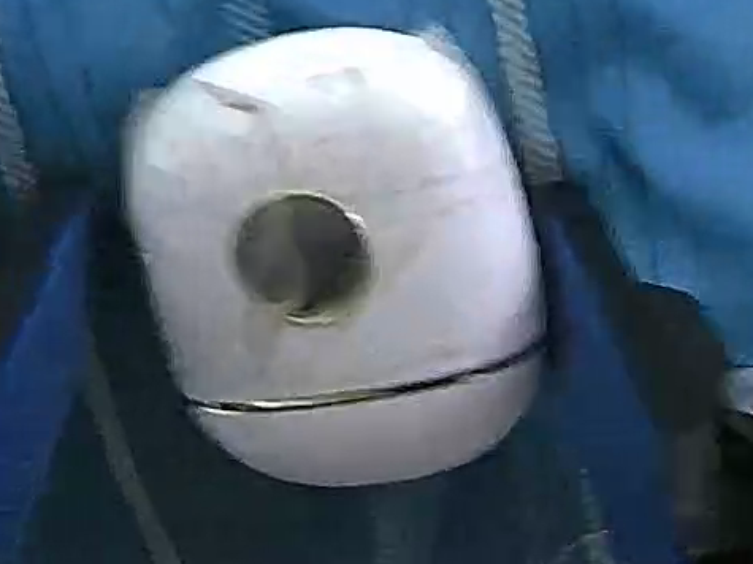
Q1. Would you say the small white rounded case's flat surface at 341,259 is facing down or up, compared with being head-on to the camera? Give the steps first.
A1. Normal (right, down, forward): [-0.03, 0.38, -0.93]
Result: down

